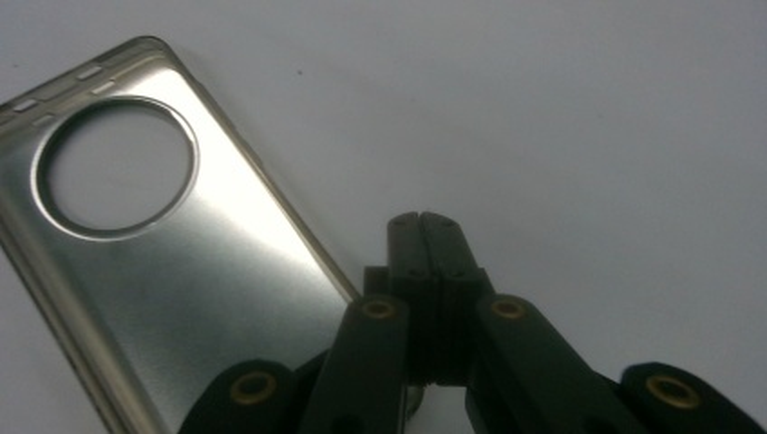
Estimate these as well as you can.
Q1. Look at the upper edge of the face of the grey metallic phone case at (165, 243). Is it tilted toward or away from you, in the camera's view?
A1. Away from me

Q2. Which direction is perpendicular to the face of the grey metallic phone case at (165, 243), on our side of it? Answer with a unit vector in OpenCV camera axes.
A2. x=0.02, y=-0.29, z=-0.96

